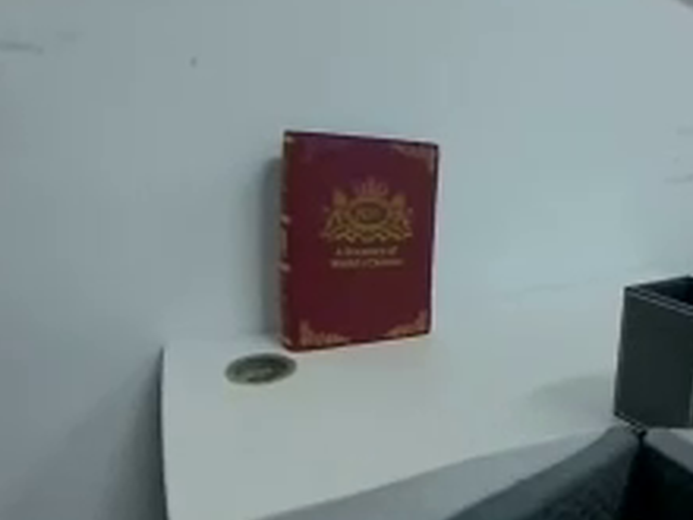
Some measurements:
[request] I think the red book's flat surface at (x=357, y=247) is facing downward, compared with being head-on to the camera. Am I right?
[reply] Yes.
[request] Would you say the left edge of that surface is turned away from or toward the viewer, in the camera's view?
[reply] Toward.
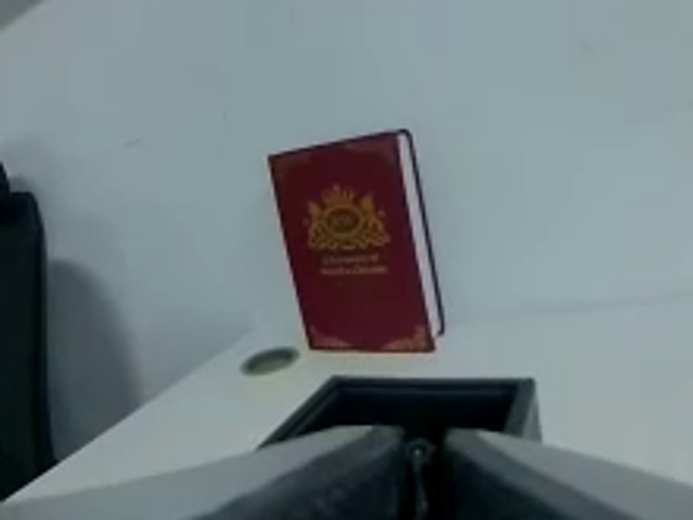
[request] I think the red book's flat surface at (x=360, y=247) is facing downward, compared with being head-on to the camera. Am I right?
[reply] Yes.
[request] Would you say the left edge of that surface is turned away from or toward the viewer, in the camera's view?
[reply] Away.
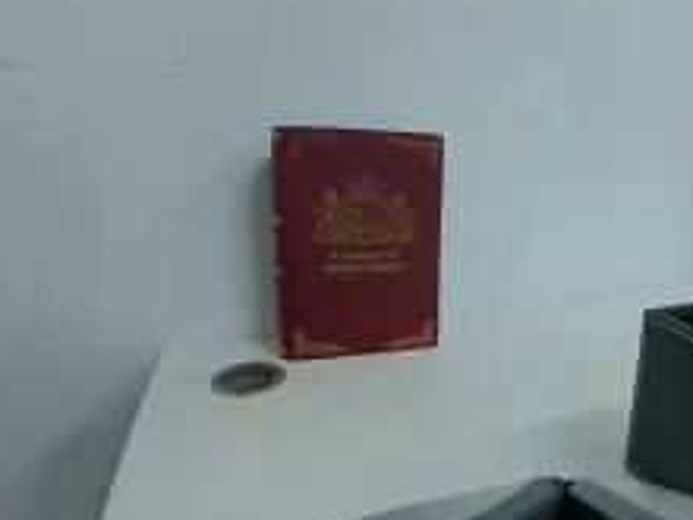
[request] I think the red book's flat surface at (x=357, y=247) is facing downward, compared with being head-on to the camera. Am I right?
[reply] Yes.
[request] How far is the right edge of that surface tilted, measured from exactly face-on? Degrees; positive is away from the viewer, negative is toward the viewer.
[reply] 5
